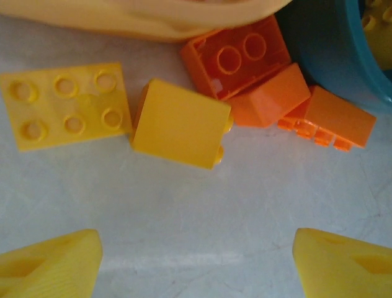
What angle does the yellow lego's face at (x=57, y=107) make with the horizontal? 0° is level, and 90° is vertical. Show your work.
Normal (right, down, forward): [0.29, 0.13, -0.95]
Up: [0.30, 0.13, -0.95]
Result: 1 degree
